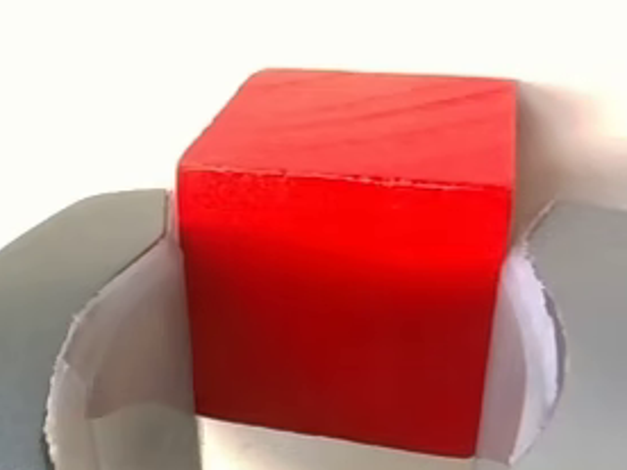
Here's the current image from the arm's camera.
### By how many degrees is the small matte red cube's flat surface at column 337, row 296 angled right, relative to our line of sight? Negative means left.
-9

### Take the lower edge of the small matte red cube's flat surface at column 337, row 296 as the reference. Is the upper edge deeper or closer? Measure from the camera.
closer

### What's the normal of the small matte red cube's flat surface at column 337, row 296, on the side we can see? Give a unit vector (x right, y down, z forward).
(-0.16, 0.40, -0.90)

